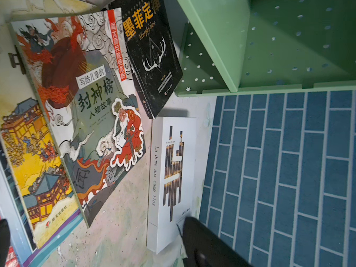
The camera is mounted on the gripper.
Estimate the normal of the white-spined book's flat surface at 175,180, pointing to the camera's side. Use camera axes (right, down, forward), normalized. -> (0.90, 0.10, -0.42)
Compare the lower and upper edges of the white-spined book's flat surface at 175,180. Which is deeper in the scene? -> lower
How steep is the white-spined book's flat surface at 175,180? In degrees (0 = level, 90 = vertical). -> 6 deg
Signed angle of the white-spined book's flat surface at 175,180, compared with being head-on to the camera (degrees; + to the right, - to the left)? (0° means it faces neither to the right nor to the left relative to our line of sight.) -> 66
